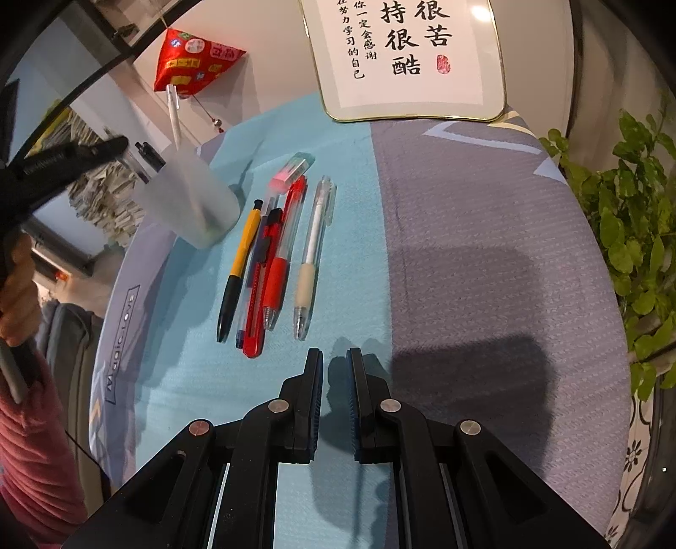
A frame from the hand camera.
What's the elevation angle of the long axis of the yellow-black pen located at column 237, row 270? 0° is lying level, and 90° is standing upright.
1 degree

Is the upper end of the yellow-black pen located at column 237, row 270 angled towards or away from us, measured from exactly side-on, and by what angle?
away from us by 24 degrees

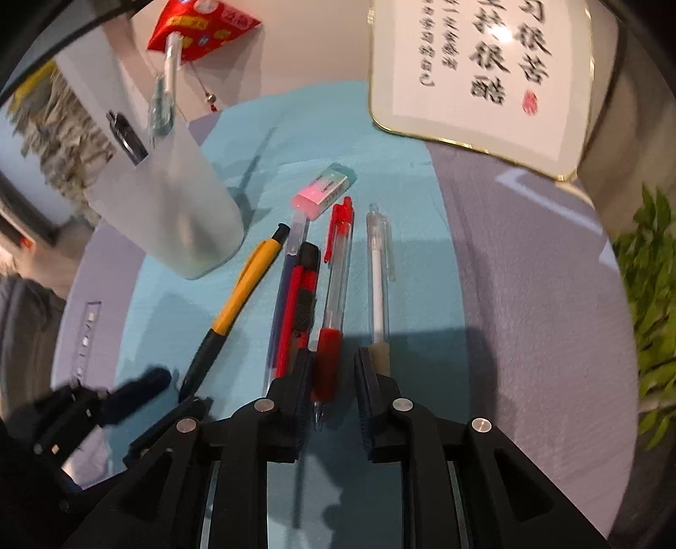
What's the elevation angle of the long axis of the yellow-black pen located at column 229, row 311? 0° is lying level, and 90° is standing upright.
2 degrees

